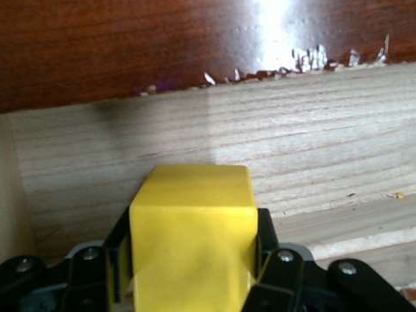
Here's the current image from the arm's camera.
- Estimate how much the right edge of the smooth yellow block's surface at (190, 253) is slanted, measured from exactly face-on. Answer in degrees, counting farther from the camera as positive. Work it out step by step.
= Normal (right, down, forward): (-0.01, 0.27, -0.96)
Result: -4
